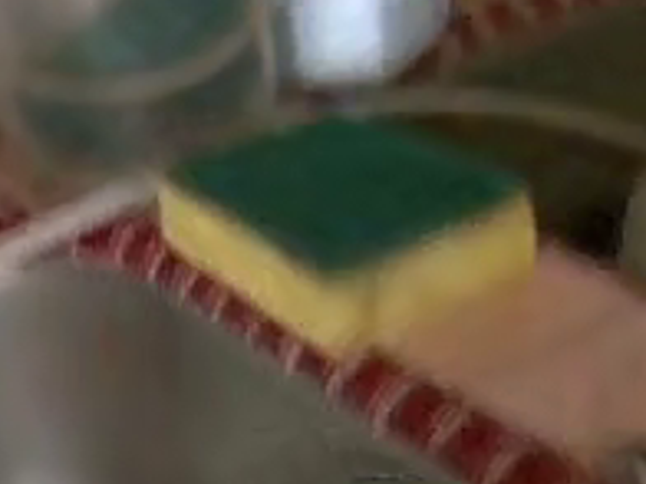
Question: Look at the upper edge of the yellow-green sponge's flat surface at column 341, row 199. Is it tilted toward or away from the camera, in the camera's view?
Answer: Away from the camera

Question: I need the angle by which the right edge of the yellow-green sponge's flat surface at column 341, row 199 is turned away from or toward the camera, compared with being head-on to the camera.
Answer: 7° toward the camera

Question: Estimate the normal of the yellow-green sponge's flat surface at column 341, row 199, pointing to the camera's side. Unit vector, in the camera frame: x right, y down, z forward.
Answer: x=-0.06, y=-0.85, z=-0.53

